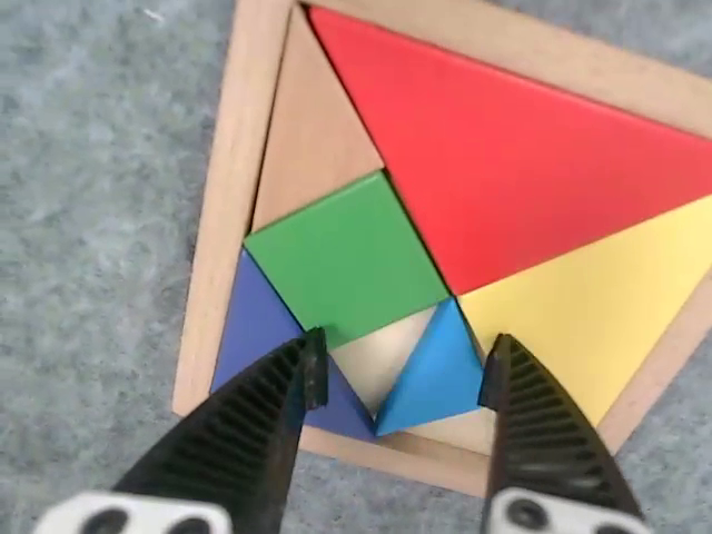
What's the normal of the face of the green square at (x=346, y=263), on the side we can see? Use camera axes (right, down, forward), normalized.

(-0.02, 0.49, -0.87)

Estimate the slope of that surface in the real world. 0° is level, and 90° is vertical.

2°

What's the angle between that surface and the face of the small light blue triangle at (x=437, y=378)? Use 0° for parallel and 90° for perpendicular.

5°

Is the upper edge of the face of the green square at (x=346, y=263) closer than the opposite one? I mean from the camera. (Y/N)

Y

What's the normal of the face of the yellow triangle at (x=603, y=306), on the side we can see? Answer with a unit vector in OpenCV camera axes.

(-0.05, 0.47, -0.88)

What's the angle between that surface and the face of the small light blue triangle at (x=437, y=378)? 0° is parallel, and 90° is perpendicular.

3°

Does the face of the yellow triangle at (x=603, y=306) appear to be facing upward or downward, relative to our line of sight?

downward

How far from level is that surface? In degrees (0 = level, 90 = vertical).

4°

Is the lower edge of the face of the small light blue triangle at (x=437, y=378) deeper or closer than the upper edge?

deeper

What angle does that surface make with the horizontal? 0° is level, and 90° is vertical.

7°

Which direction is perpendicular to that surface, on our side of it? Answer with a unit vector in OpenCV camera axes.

(-0.09, 0.44, -0.89)

